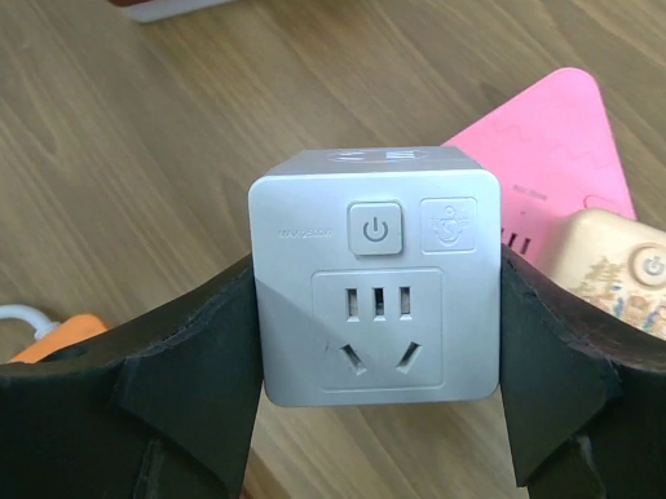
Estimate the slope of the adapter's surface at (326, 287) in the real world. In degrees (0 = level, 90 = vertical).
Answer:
27 deg.
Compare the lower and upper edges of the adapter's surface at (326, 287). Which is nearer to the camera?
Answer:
Upper.
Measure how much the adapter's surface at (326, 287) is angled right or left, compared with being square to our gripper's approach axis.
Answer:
3 deg right.
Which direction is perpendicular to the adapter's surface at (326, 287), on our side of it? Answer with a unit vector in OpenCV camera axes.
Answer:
(-0.10, 0.25, -0.96)
